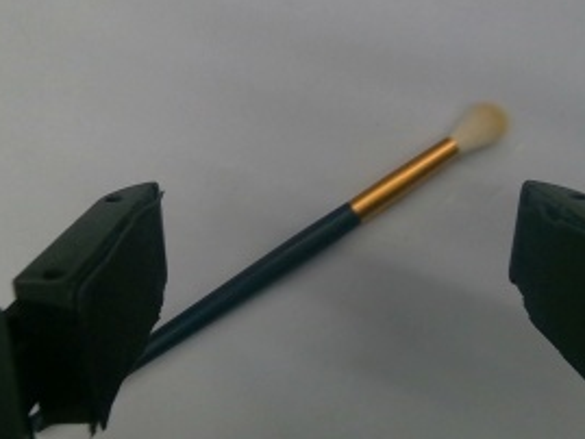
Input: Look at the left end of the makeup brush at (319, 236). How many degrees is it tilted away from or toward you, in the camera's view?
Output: 5 deg toward me
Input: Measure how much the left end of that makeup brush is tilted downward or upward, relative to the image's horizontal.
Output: 34 deg downward
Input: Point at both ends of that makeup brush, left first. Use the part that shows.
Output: (129, 362) and (504, 112)
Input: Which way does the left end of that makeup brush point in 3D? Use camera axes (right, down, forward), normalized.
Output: (-0.84, 0.55, -0.04)
